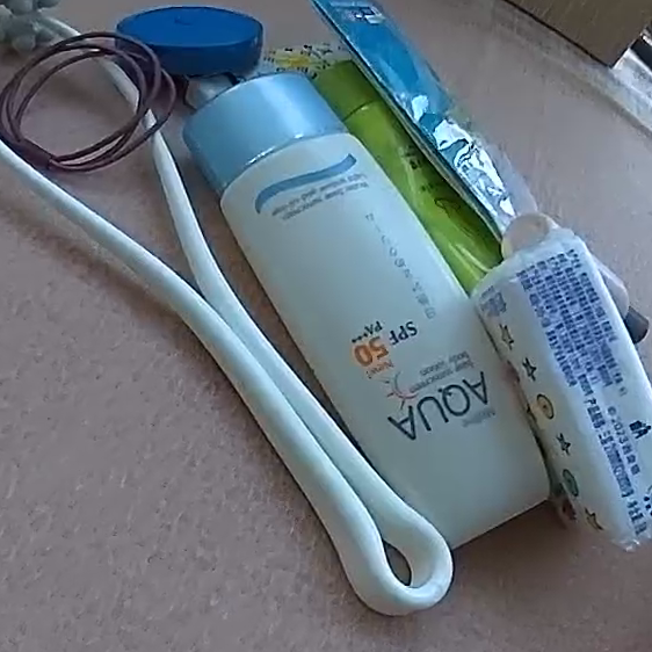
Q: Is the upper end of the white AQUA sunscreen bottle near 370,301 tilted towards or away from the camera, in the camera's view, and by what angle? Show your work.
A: Ends: upper 227,89; lower 495,526
Axis, lower to upper (right, down, forward): [-0.48, -0.84, 0.26]
Result: 17 degrees away from the camera.
